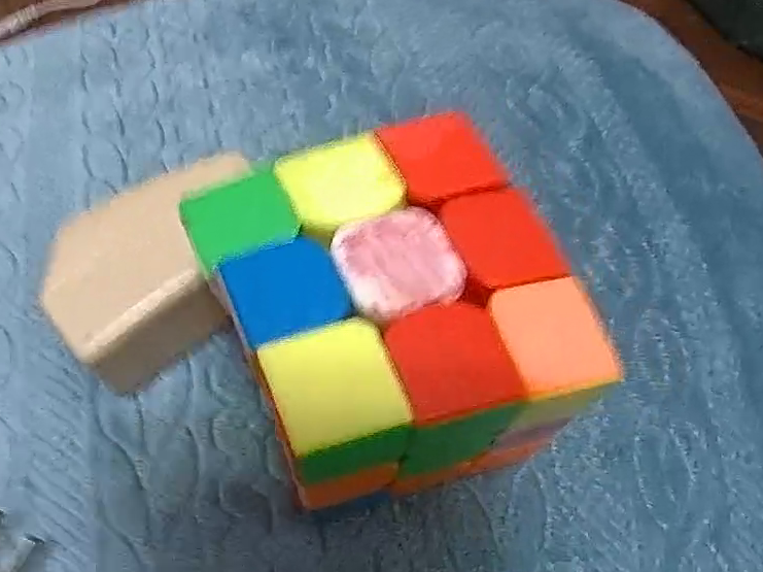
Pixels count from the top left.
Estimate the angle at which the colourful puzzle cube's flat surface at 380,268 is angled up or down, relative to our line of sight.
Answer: Up by 32 degrees.
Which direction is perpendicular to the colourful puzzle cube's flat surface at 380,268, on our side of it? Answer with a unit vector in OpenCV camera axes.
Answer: [0.06, -0.51, -0.86]
